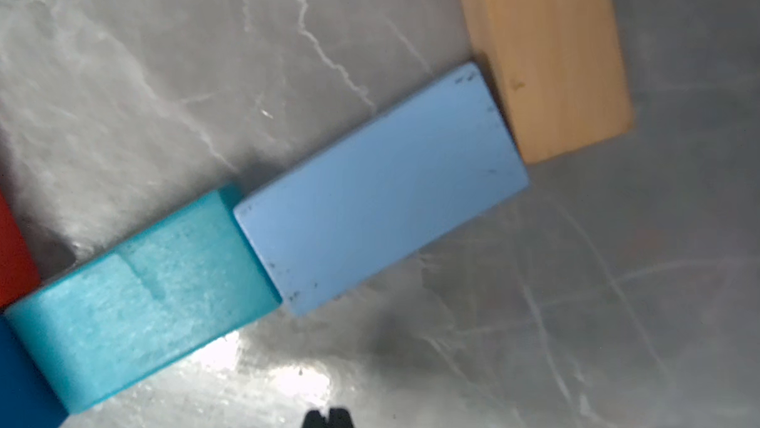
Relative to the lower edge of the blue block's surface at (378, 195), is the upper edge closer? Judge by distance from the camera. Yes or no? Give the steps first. Normal (right, down, forward): (0.15, 0.21, -0.97)
Result: Yes
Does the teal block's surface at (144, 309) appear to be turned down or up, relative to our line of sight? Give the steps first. Normal (right, down, forward): (0.17, 0.21, -0.96)
Result: Down
